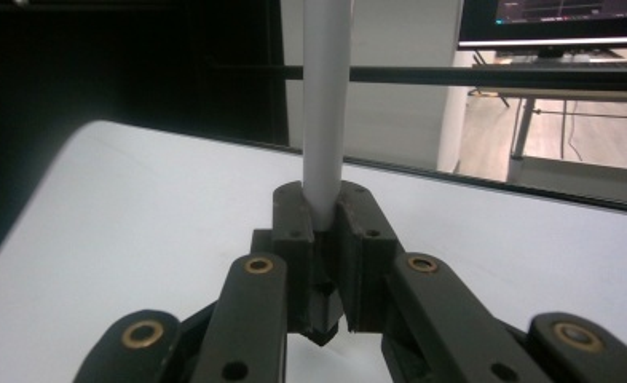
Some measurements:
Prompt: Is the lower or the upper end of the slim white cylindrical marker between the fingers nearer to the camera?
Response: upper

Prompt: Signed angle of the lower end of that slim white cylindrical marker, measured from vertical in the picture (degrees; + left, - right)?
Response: 2

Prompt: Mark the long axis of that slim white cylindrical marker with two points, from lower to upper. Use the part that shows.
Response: column 321, row 230 and column 328, row 0

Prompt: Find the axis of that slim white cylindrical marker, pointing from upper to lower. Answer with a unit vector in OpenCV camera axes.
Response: x=-0.02, y=0.88, z=0.48

